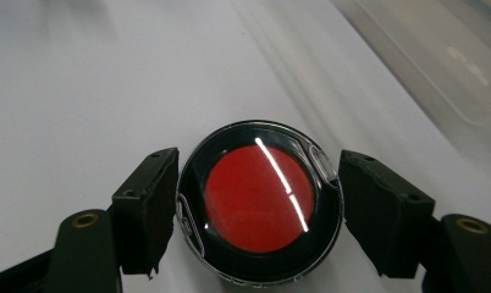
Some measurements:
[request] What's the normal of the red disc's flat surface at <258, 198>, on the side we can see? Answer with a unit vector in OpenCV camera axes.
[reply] (0.02, -0.38, -0.93)
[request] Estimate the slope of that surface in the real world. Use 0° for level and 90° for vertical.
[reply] 2°
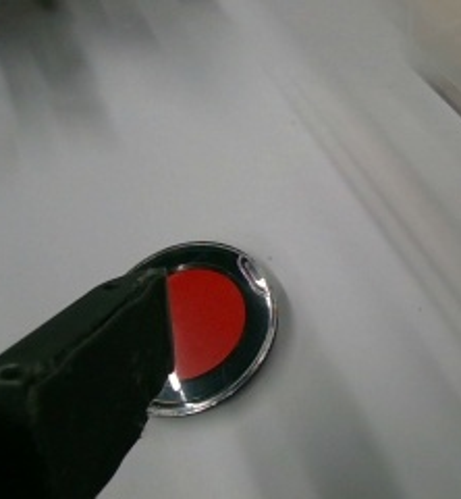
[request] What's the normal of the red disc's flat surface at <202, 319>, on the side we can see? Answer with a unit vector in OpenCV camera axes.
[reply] (-0.27, -0.52, -0.81)
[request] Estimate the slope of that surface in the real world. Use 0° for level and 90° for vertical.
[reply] 0°
